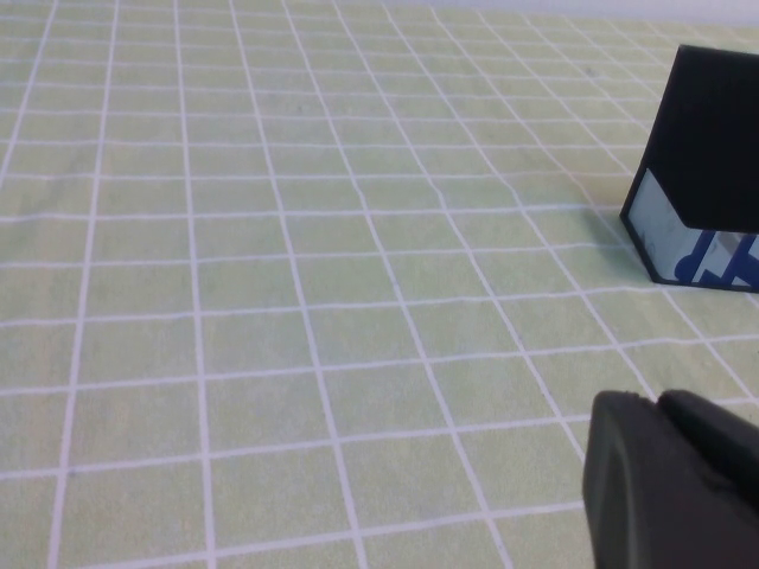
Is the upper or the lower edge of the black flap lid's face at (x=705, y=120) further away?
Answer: lower
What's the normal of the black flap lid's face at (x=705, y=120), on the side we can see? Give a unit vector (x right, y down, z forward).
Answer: (-0.12, 0.34, -0.93)
